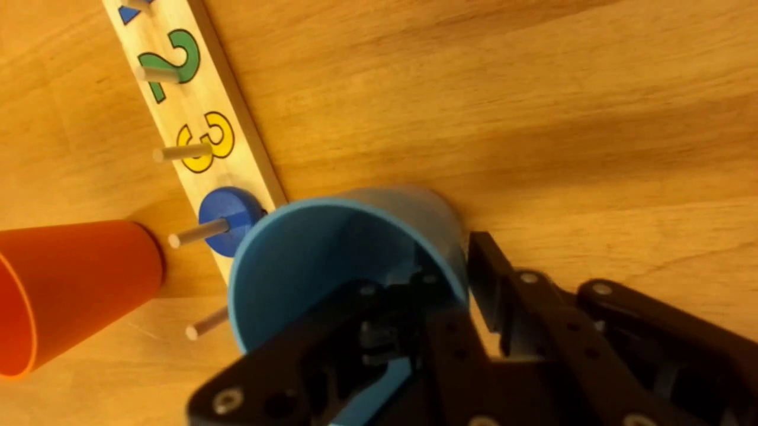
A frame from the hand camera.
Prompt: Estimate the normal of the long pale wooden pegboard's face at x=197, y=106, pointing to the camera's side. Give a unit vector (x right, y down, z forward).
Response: (-0.38, 0.19, -0.90)

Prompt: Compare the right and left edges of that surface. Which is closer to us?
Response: right

